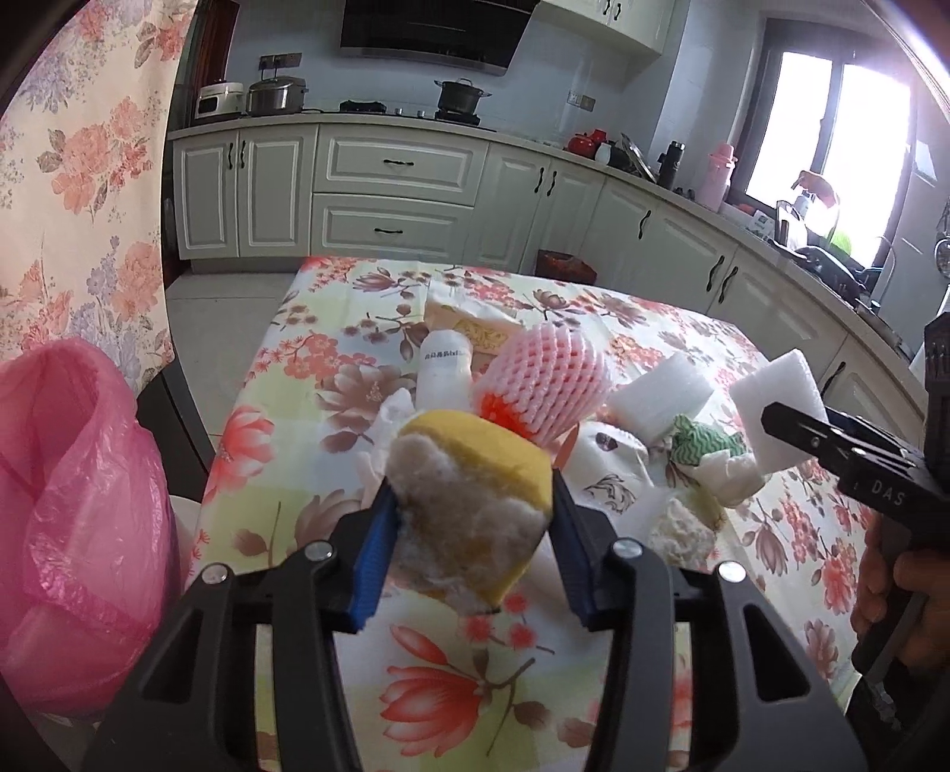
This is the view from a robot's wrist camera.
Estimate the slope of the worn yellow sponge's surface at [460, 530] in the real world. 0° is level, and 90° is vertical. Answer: 53 degrees
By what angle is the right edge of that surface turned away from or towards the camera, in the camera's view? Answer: 16 degrees towards the camera
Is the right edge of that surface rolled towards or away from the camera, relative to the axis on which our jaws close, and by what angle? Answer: 14 degrees towards the camera
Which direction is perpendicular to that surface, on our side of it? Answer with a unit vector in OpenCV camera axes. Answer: [-0.22, -0.02, -0.98]
